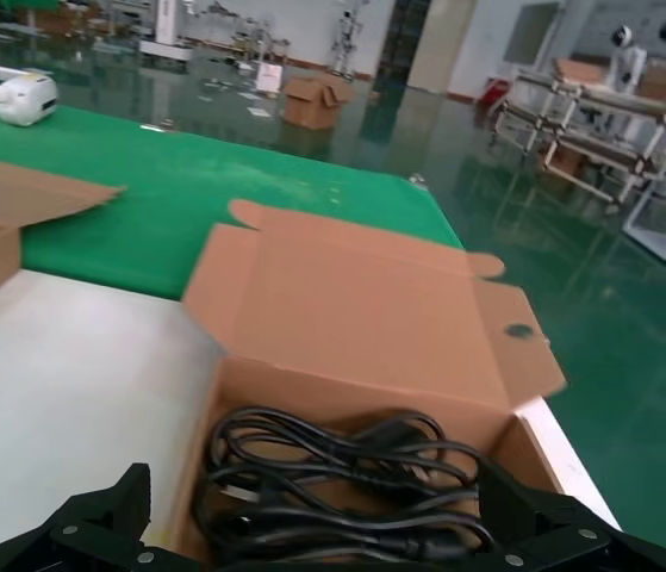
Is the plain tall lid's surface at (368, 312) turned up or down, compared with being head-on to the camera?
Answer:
up
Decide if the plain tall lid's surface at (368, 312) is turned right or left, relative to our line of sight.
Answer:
right
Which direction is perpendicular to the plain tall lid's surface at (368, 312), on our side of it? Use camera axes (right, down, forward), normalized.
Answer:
(0.23, -0.76, -0.61)
